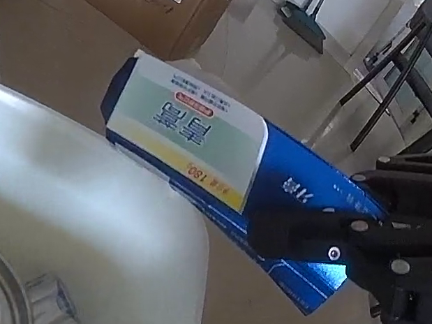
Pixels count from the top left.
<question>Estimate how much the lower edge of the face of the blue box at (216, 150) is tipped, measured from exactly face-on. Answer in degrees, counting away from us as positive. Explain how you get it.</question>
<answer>Normal (right, down, forward): [-0.05, -0.09, -0.99]
Result: -7</answer>
